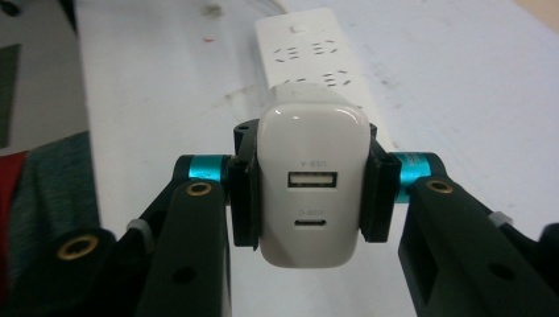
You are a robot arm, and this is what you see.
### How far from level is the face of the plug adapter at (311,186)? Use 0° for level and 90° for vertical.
45°

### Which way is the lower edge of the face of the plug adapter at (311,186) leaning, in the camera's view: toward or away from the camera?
away

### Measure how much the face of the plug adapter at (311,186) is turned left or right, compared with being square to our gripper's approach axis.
1° left

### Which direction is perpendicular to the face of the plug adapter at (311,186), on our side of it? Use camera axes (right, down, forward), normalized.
x=-0.01, y=0.28, z=-0.96

